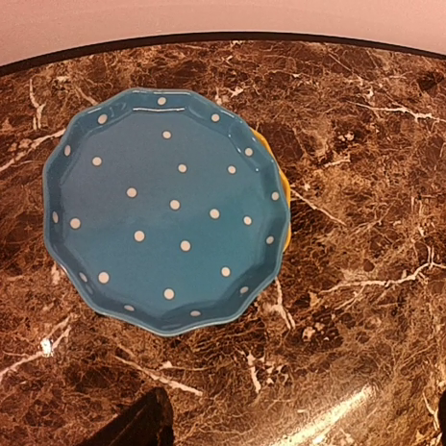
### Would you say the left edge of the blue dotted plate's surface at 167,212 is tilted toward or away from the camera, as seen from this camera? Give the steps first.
Normal (right, down, forward): (0.37, -0.29, -0.88)
Result: toward

